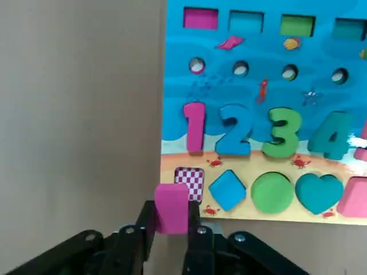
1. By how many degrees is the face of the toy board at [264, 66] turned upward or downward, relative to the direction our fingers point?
4 degrees downward
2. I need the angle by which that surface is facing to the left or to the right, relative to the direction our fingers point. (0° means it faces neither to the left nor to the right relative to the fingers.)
2 degrees to the right
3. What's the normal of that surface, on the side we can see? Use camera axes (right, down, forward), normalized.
(0.01, 0.18, -0.98)
